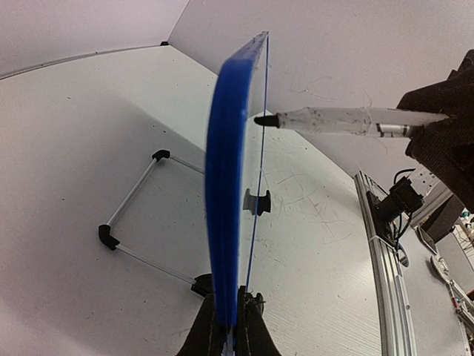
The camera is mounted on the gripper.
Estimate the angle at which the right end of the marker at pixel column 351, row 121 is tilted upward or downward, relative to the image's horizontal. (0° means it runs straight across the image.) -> Down by 1°
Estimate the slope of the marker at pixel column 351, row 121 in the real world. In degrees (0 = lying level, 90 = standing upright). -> 30°
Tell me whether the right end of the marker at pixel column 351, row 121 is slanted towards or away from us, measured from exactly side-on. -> Away
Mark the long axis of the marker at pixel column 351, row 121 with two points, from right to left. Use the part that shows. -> column 448, row 125 and column 254, row 122
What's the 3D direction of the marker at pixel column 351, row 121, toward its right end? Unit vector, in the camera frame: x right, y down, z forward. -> x=0.99, y=-0.07, z=0.09
